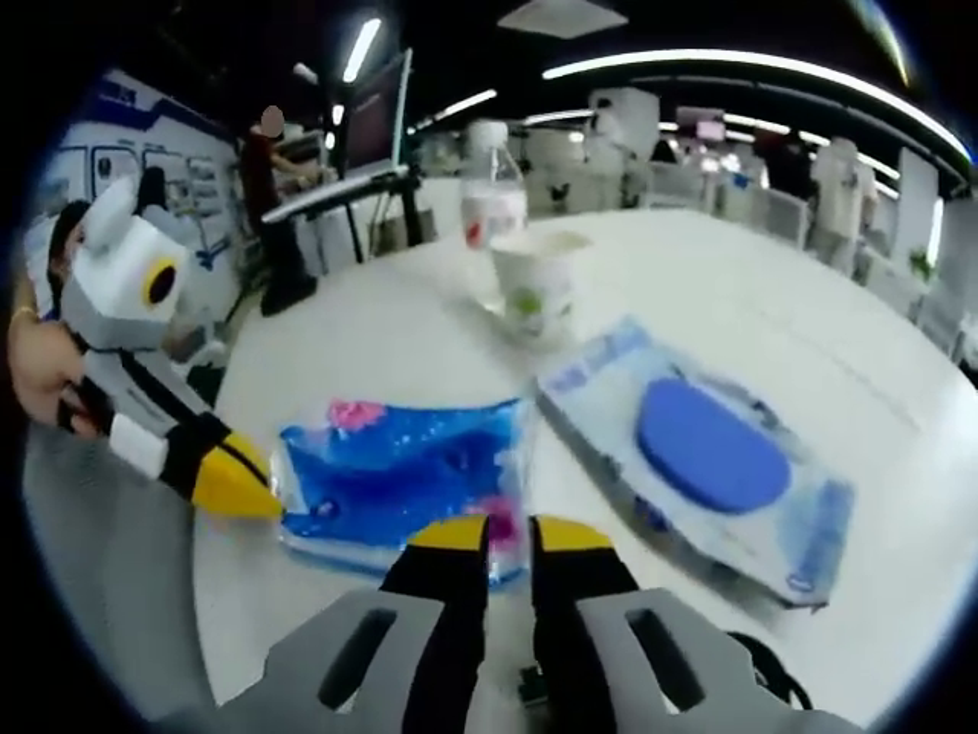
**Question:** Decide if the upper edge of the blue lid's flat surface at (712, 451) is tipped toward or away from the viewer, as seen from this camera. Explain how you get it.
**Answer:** Normal (right, down, forward): [-0.07, -0.80, -0.60]
Result: Away

